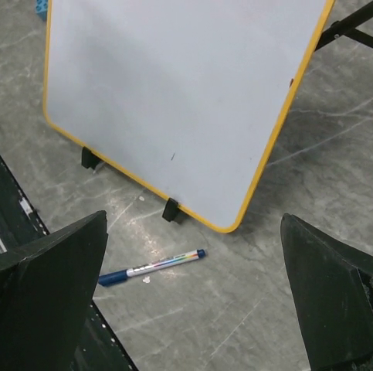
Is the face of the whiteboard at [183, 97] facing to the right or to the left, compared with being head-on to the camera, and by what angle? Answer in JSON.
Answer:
{"direction": "left", "degrees": 35}
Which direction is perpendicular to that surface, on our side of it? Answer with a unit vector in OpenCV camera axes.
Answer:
x=-0.56, y=0.26, z=-0.79
